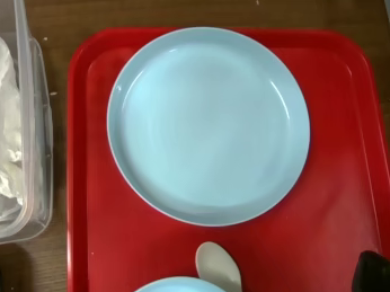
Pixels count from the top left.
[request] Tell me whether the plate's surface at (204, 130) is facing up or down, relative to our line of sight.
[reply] Up
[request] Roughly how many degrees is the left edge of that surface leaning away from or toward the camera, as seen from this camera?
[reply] 11 deg toward the camera
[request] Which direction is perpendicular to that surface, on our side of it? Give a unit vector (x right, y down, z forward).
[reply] [0.16, -0.21, -0.96]
